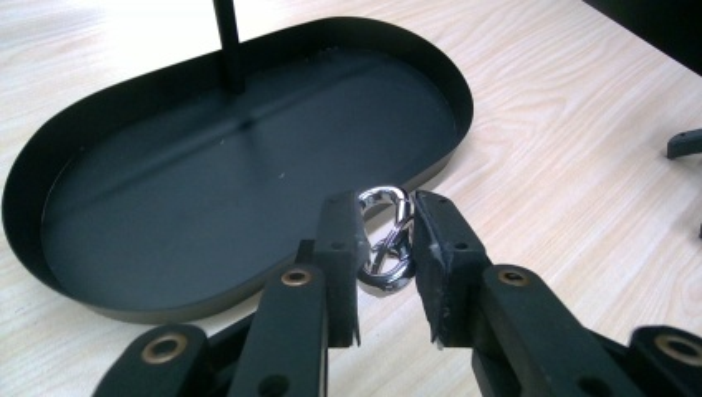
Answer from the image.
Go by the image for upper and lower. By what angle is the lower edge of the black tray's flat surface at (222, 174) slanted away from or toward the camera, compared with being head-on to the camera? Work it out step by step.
Normal (right, down, forward): x=0.16, y=-0.51, z=-0.84
Result: 35° toward

